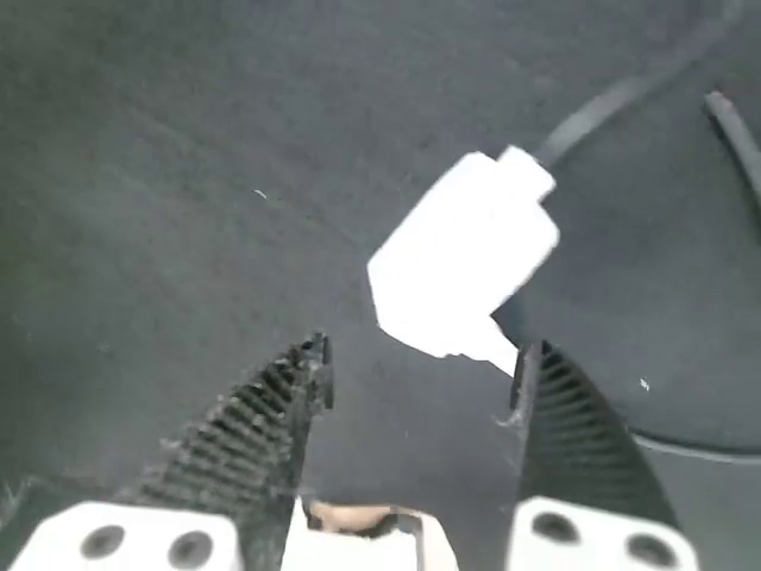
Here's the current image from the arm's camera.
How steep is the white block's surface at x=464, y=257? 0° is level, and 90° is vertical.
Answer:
1°
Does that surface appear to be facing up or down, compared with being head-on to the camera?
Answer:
down
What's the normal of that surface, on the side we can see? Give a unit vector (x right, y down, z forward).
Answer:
x=-0.06, y=0.55, z=-0.83
